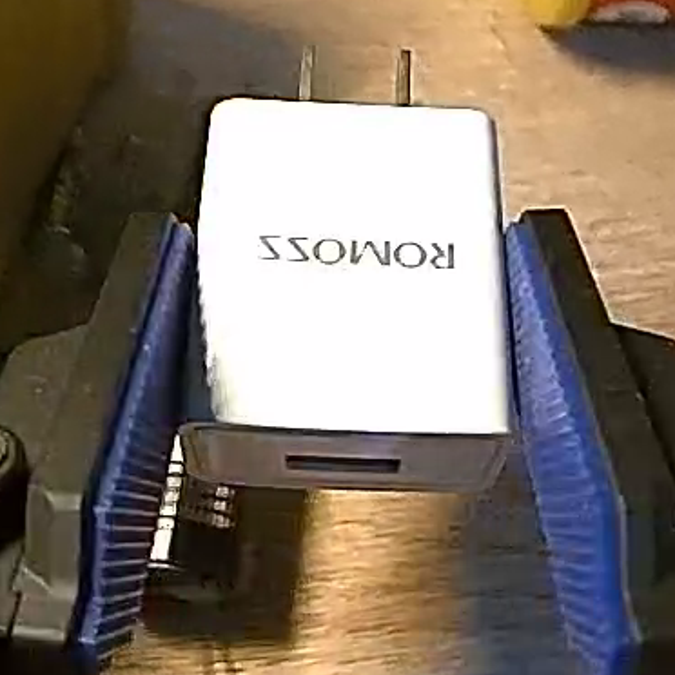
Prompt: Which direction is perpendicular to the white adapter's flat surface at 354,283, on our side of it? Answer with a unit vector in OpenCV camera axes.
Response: x=0.04, y=-0.38, z=-0.92

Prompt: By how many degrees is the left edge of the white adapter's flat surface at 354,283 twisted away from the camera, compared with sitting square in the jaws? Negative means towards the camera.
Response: -3

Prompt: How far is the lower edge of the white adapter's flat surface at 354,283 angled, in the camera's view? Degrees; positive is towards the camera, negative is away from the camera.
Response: 25

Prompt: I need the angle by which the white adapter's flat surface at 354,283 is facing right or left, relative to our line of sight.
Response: 3 degrees right

